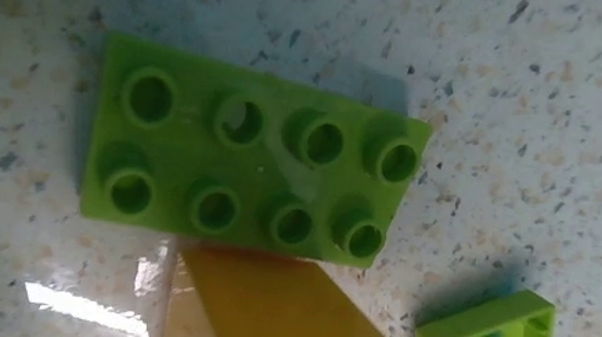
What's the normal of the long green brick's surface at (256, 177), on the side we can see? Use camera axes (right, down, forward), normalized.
[0.36, 0.23, -0.90]
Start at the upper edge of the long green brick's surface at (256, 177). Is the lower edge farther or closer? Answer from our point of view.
Farther.
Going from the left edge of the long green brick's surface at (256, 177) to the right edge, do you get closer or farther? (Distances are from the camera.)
Farther.
